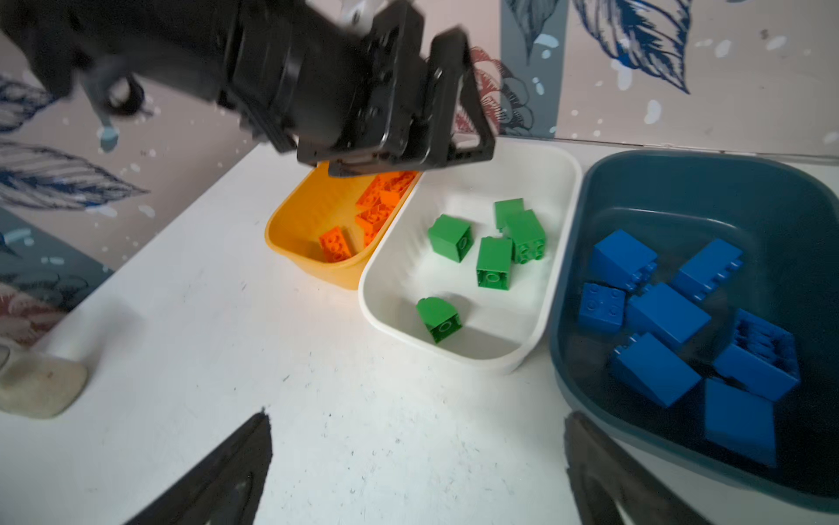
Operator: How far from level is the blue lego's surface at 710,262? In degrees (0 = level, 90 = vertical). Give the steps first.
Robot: Normal (right, down, forward): [-0.23, -0.58, -0.78]
Up: [-0.24, -0.58, -0.78]
Result: 1 degree
